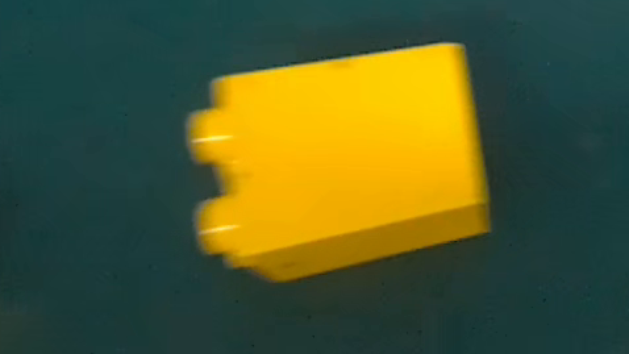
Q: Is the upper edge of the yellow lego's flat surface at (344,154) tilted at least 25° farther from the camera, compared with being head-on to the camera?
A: Nope.
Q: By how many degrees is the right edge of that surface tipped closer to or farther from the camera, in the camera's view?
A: 8° closer to the camera.
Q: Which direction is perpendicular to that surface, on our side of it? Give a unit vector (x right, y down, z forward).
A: [-0.16, -0.24, -0.96]
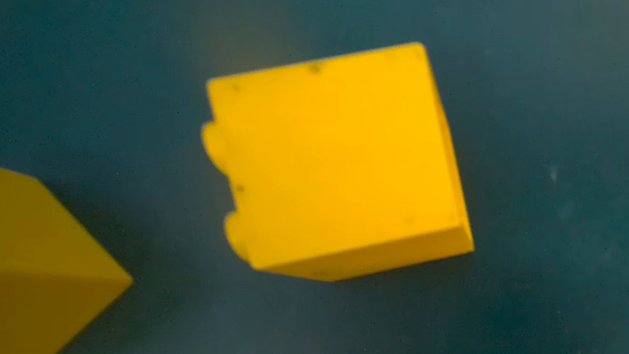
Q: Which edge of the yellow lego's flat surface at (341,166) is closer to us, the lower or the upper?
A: The lower edge.
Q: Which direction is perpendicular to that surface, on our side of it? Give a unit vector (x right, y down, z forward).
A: [-0.38, -0.26, -0.89]
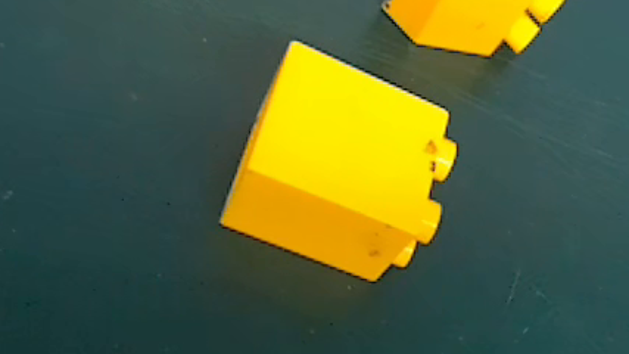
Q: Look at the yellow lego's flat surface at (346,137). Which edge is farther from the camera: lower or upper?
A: The upper edge.
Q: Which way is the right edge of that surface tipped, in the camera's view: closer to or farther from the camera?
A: Farther from the camera.
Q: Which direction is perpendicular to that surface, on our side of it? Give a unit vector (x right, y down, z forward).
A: [0.28, -0.40, -0.87]
